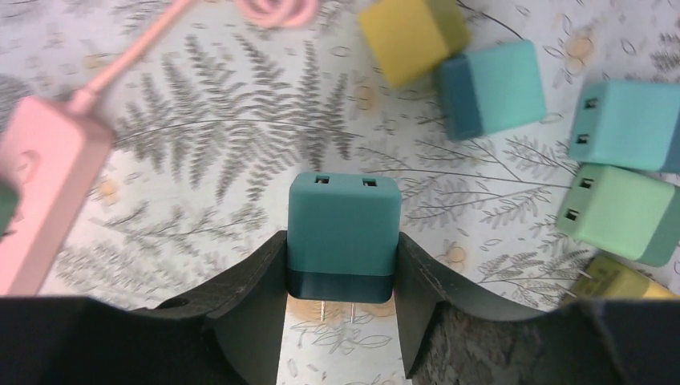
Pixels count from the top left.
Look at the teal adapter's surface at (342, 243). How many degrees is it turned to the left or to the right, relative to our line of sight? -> left by 2°
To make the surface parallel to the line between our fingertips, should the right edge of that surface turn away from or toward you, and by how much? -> turn it away from me by 1°
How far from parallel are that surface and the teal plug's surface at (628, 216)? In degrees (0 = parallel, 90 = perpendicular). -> 10°
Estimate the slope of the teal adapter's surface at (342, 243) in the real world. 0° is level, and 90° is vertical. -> 7°
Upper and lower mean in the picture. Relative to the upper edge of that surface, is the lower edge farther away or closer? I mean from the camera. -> farther away
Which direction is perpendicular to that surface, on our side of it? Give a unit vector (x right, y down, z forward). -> (-0.03, 0.21, -0.98)
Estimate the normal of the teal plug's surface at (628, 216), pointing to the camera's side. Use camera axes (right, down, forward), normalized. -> (-0.17, 0.10, -0.98)
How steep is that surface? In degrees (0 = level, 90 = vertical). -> 3°
